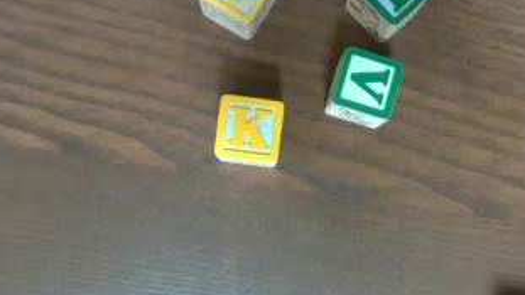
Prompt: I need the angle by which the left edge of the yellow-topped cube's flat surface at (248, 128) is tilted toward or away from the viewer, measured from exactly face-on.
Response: away from the viewer by 2 degrees

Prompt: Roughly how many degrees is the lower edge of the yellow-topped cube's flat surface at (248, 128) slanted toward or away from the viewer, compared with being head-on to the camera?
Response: toward the viewer by 7 degrees

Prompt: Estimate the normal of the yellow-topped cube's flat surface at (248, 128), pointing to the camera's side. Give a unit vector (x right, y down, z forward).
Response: (-0.01, -0.08, -1.00)

